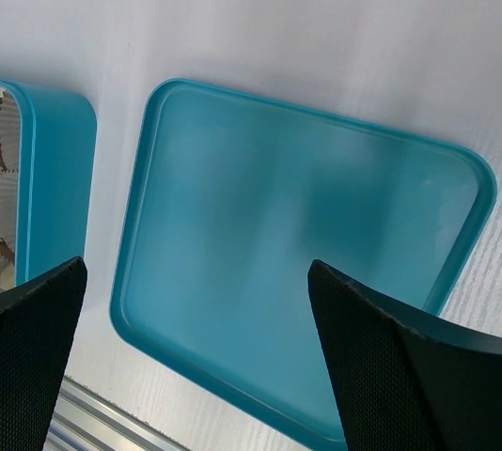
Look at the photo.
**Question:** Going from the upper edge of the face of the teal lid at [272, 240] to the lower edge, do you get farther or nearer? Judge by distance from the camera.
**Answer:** Farther

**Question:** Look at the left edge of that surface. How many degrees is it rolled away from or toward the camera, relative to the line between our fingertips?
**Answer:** 26° away from the camera

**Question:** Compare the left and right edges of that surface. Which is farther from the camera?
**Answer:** The left edge

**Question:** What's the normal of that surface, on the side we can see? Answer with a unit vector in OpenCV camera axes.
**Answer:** [-0.32, 0.19, -0.93]

